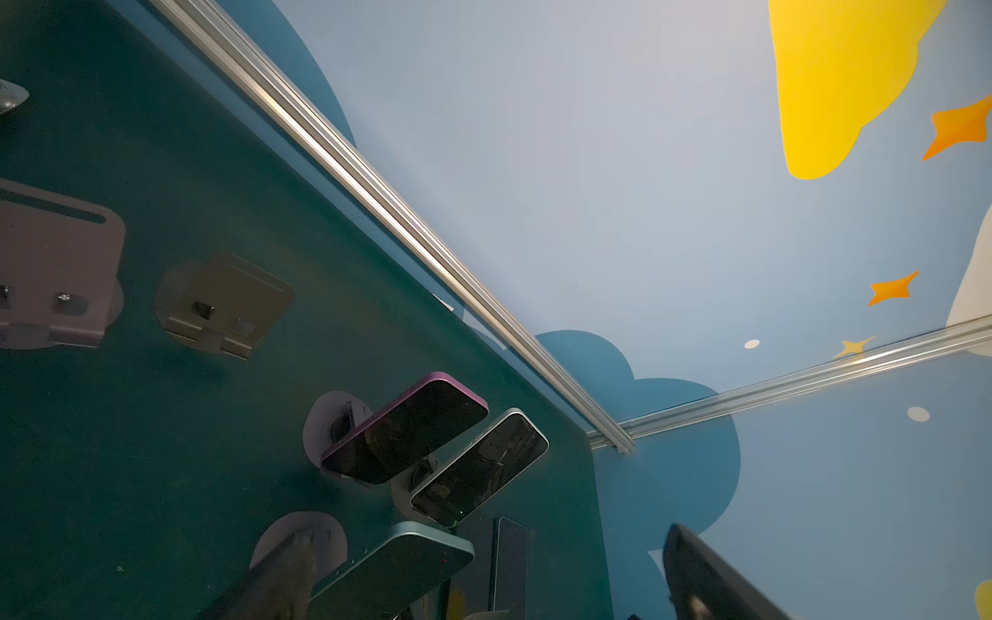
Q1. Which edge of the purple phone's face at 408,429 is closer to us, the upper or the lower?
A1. upper

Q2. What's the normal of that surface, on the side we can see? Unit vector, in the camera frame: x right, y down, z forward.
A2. (0.15, 0.56, -0.81)

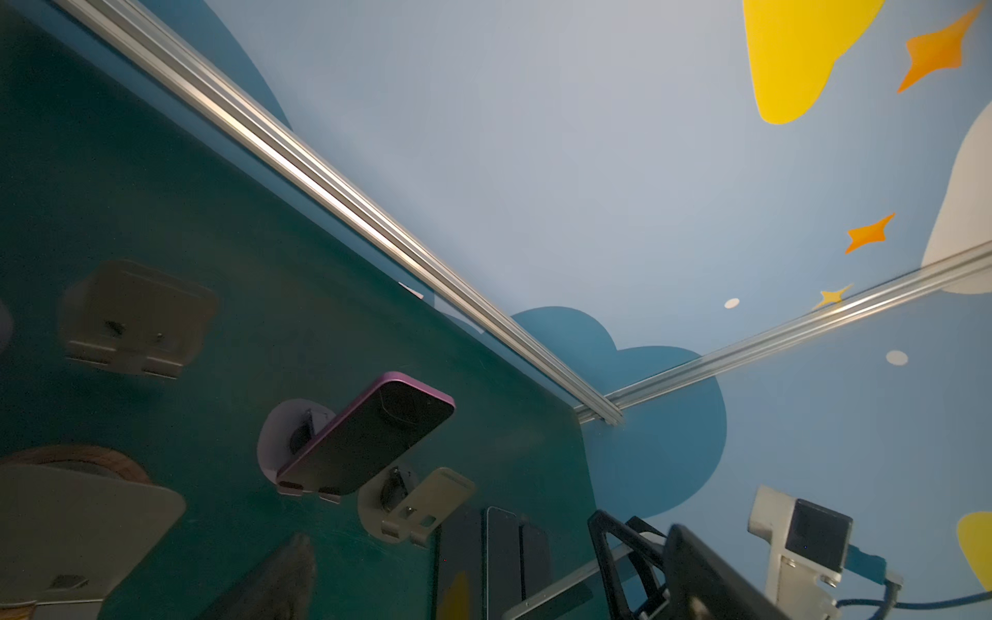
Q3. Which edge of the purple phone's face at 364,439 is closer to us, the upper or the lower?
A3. upper

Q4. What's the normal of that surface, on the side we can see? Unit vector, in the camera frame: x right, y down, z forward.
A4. (0.23, 0.62, -0.75)

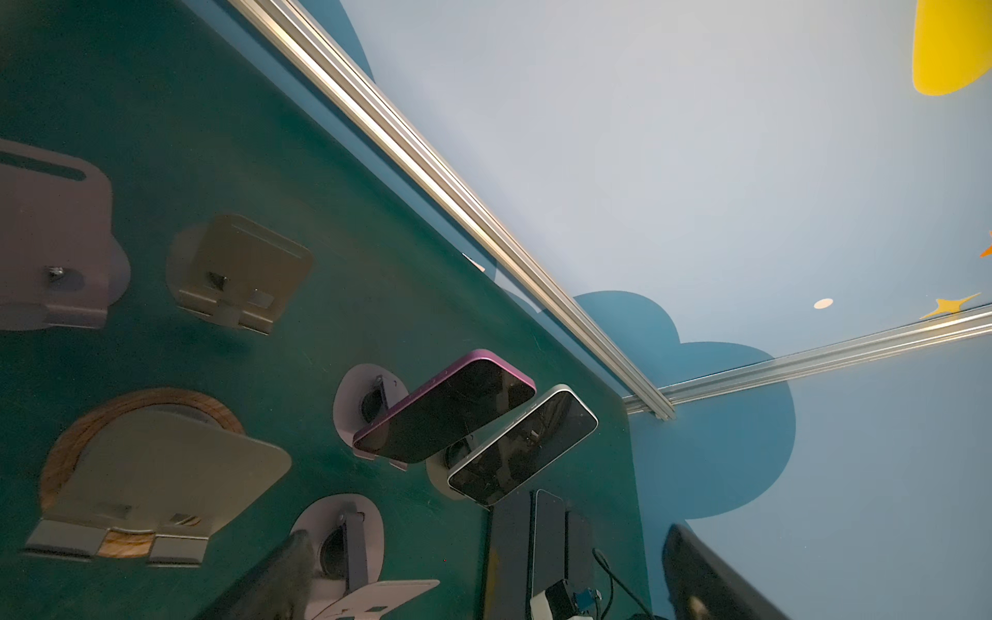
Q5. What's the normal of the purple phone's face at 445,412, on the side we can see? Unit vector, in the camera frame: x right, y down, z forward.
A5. (0.12, 0.68, -0.72)

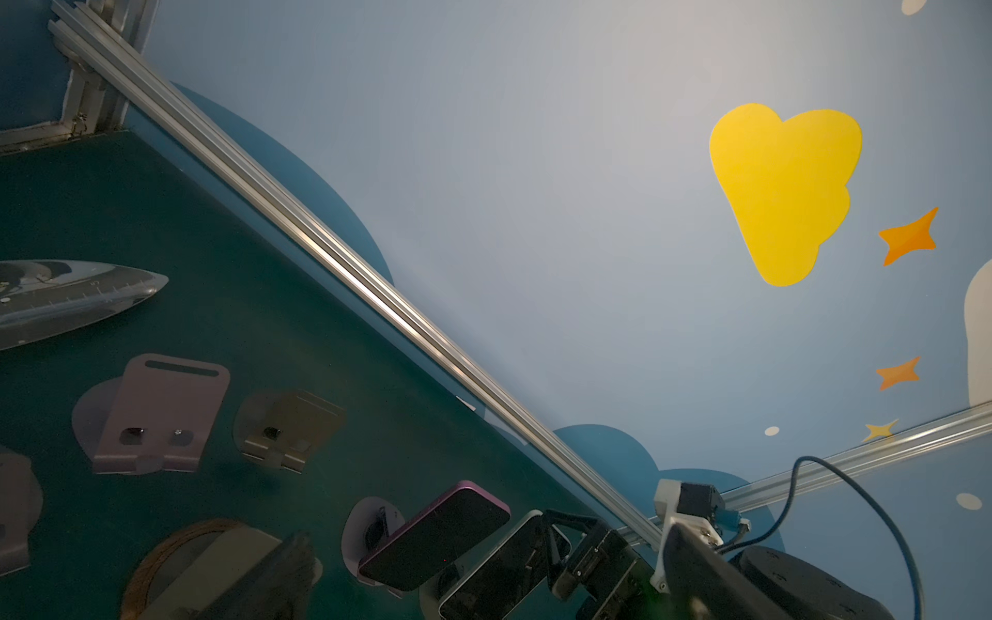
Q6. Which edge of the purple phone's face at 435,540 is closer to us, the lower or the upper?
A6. upper

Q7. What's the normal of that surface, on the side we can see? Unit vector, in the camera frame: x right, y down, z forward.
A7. (0.15, 0.38, -0.91)

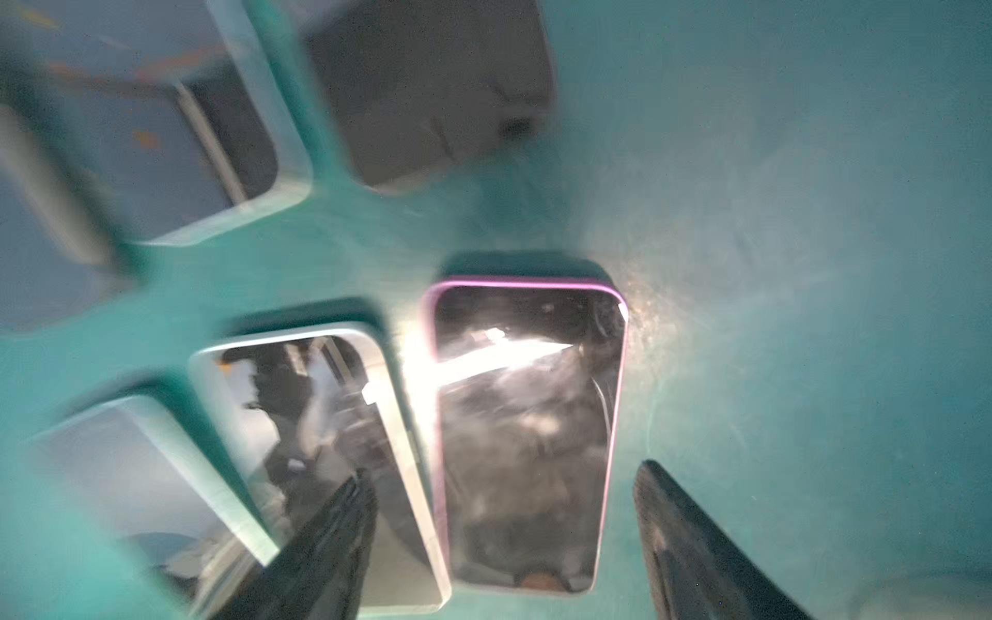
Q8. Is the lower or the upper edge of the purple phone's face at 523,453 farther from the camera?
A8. lower

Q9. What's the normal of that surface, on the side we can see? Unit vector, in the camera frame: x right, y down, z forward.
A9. (-0.07, 0.37, -0.92)

